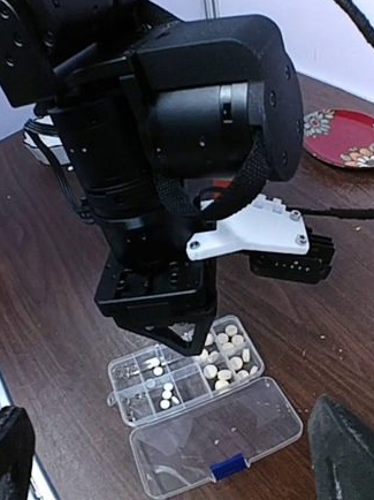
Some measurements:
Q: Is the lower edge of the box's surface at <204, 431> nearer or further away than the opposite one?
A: nearer
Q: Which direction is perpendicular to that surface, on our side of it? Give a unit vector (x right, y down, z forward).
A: [-0.10, -0.63, -0.77]
